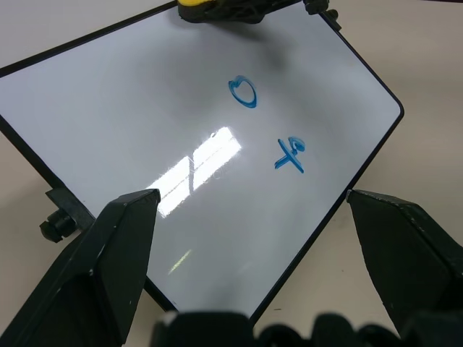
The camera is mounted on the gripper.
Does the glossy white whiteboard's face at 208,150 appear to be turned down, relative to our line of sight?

no

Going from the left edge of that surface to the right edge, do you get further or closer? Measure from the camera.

further

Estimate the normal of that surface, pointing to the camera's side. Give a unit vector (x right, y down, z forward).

[0.45, -0.29, -0.84]

